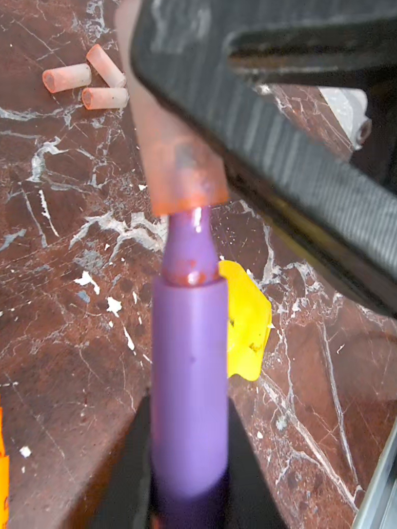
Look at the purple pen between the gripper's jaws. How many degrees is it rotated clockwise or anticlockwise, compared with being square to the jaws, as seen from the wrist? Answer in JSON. {"direction": "anticlockwise", "degrees": 3}
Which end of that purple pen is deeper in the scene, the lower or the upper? the lower end
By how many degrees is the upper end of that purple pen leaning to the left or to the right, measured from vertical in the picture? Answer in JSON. {"direction": "left", "degrees": 3}
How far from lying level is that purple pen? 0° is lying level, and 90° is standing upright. 26 deg
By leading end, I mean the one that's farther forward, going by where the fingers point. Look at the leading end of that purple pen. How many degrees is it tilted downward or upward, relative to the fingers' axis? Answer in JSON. {"direction": "up", "degrees": 66}
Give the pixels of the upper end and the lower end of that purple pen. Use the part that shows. (183, 207) and (198, 527)
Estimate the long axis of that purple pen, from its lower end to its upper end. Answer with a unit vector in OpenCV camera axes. x=-0.05, y=-0.98, z=-0.17
